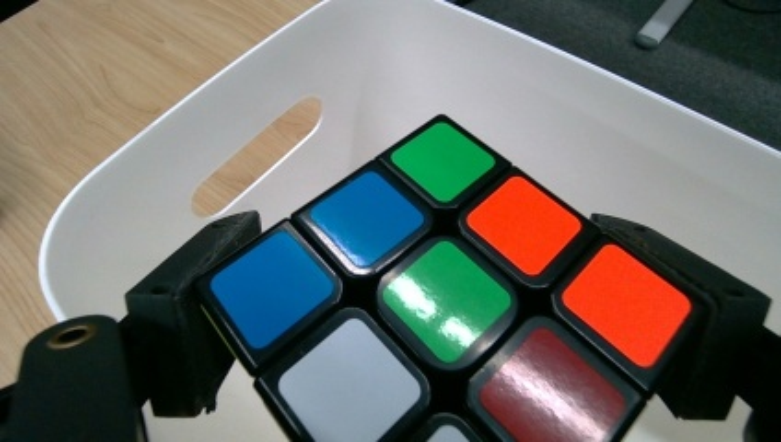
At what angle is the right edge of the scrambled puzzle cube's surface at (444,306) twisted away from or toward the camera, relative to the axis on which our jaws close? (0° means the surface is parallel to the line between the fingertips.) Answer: toward the camera by 1°
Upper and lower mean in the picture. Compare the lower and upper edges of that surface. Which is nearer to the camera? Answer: the lower edge
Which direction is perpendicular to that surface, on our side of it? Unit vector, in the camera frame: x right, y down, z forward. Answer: x=-0.02, y=-0.48, z=-0.88
